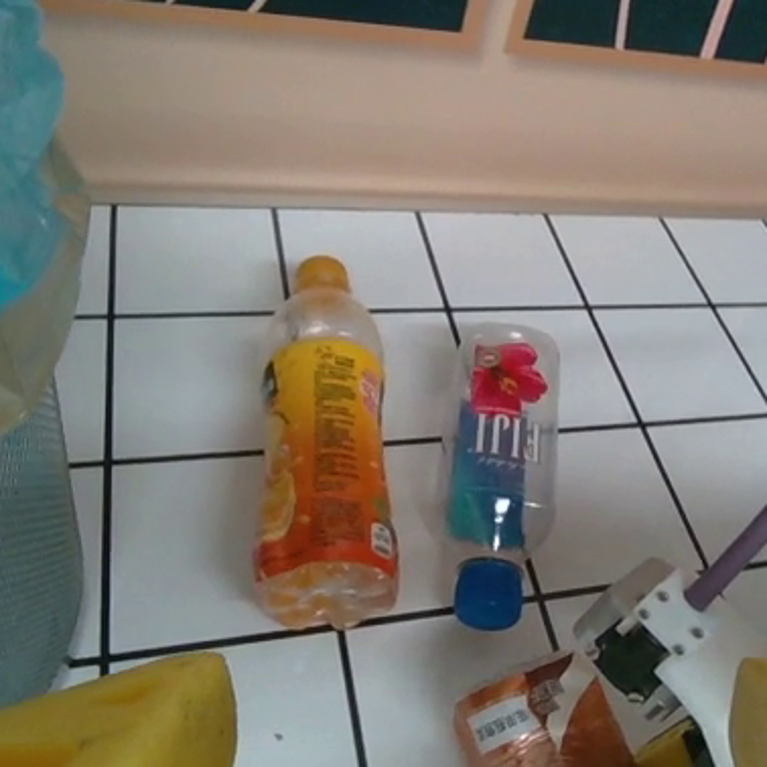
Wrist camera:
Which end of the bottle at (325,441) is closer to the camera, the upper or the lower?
lower

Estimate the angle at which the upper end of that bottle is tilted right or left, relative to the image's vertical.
1 degree left

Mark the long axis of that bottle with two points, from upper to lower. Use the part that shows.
(320,256) and (330,629)

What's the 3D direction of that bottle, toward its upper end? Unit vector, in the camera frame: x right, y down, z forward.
(-0.06, -0.77, 0.63)

